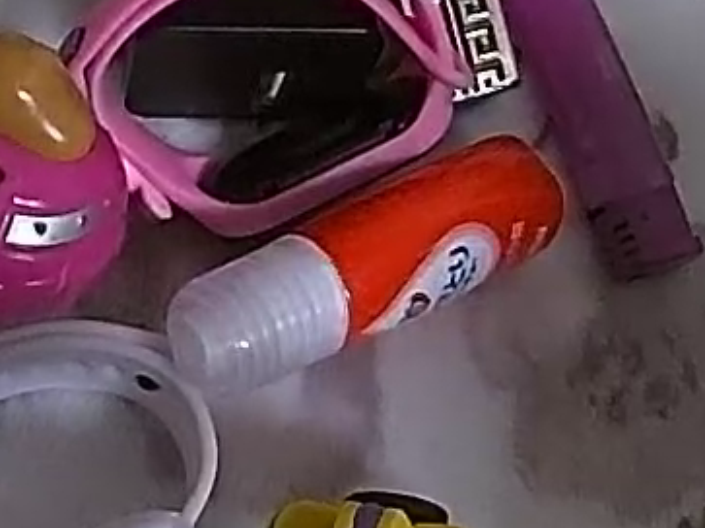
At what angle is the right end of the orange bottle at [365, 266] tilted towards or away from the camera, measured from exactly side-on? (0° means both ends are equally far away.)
30° away
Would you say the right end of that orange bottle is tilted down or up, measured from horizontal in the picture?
Up
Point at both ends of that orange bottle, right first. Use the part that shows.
[552, 171] and [175, 357]
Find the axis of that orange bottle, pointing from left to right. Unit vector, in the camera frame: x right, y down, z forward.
[0.79, -0.37, 0.48]
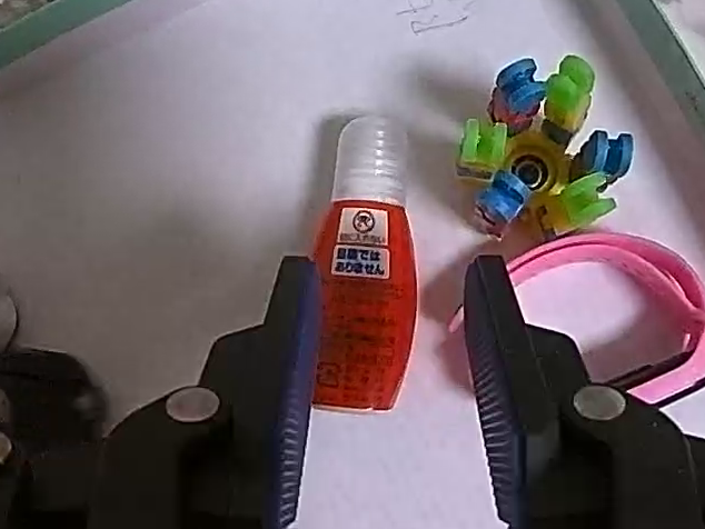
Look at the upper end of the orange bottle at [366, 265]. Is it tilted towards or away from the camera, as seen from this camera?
Away
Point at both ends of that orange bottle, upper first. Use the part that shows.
[369, 116] and [364, 413]
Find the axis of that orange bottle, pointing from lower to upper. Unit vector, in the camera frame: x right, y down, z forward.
[0.03, -0.98, 0.19]
